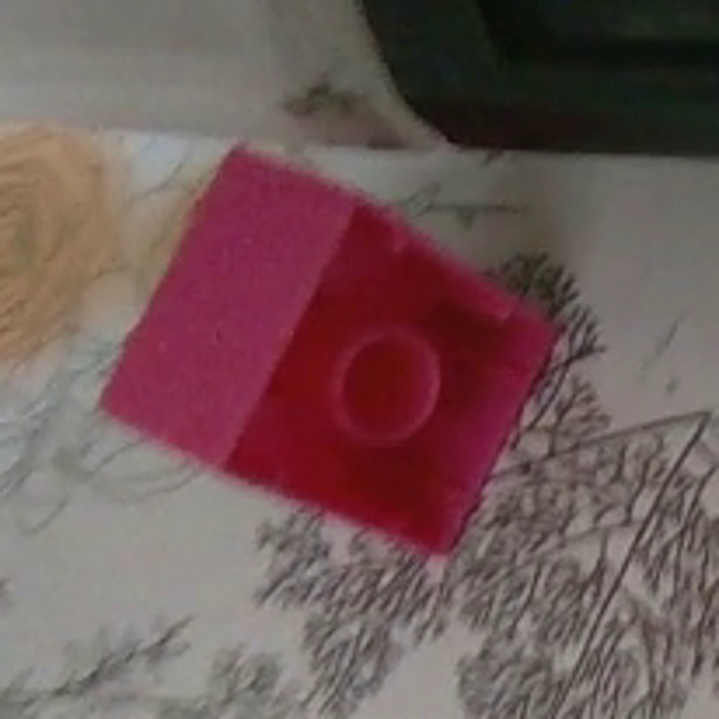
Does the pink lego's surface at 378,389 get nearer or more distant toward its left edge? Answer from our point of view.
nearer

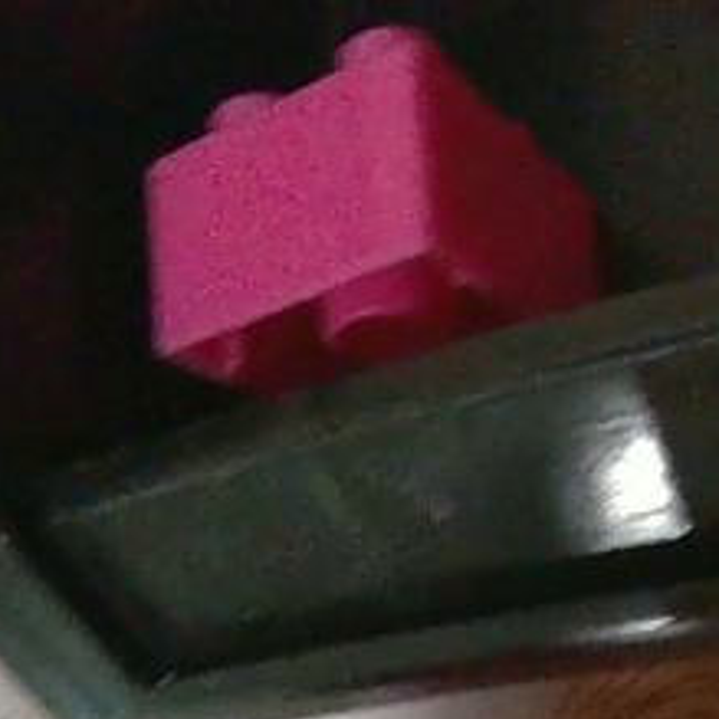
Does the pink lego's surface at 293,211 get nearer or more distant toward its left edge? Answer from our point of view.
more distant

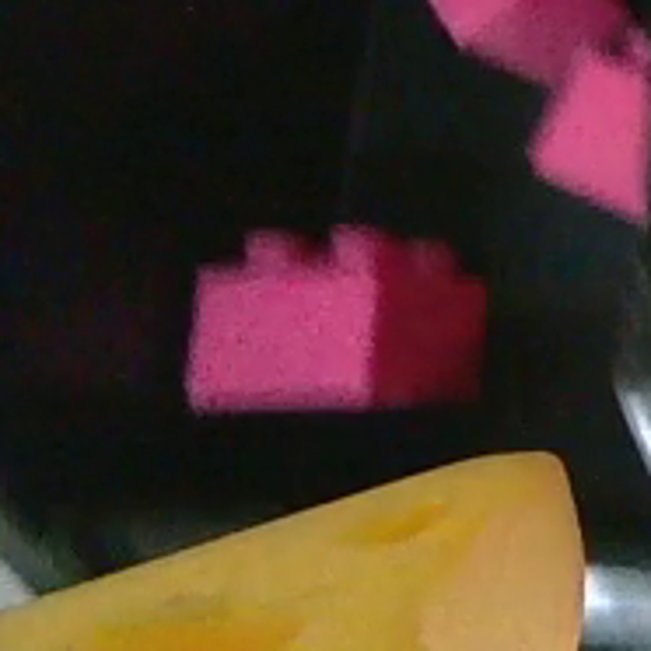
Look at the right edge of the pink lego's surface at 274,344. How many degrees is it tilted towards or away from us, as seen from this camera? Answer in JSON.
{"direction": "towards", "degrees": 38}

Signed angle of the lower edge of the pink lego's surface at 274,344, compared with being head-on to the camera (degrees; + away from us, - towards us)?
-4

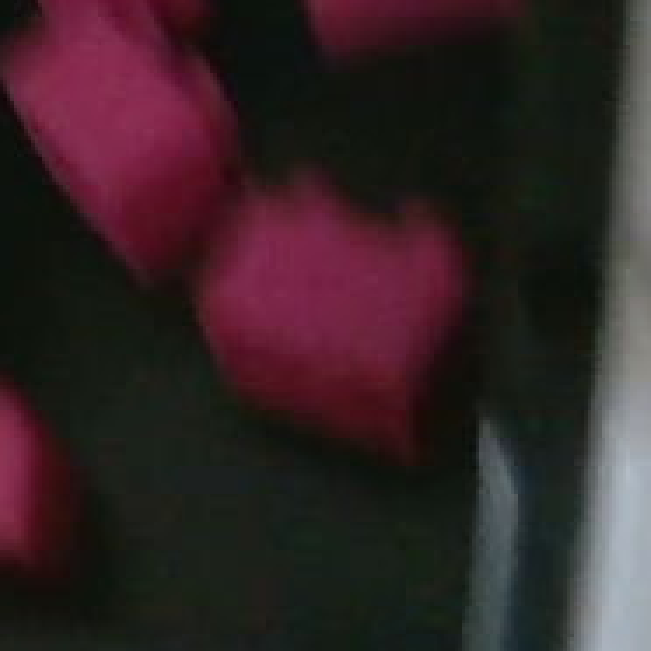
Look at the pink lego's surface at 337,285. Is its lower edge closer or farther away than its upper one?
closer

